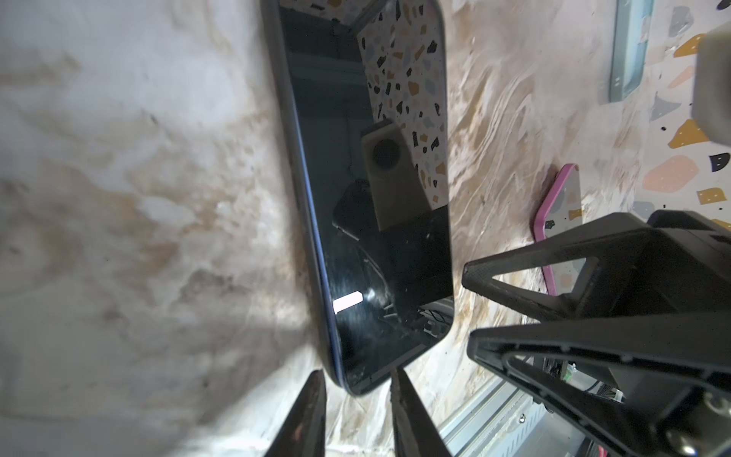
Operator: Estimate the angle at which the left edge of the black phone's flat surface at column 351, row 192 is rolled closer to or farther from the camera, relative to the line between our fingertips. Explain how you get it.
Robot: Normal (right, down, forward): (0.52, 0.12, -0.84)
Line between the fingertips: (1.00, 0.00, 0.03)
Result: 30 degrees closer
